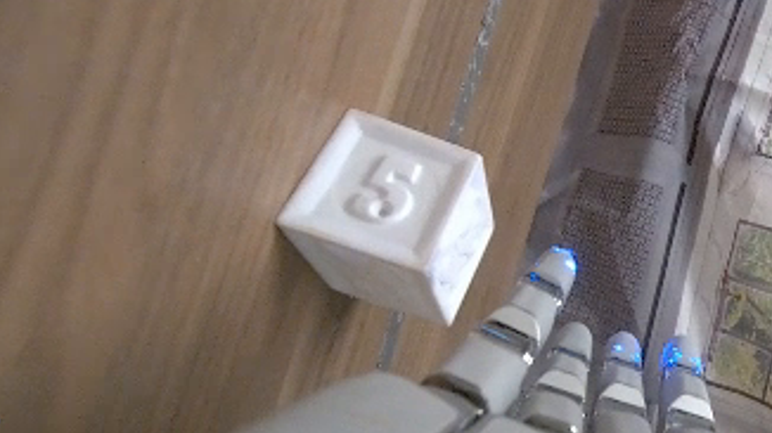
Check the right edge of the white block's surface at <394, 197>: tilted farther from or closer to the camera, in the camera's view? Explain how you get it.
Normal (right, down, forward): [-0.27, -0.53, -0.80]
Result: Closer to the camera
